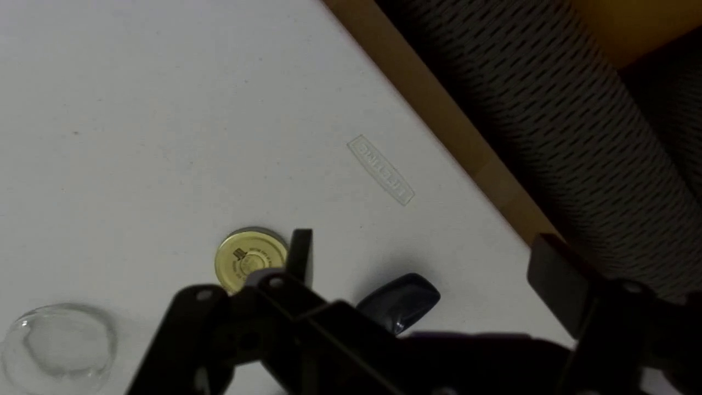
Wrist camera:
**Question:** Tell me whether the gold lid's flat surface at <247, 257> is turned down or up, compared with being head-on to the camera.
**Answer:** down

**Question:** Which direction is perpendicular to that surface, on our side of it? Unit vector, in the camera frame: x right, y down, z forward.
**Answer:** [0.13, 0.29, -0.95]

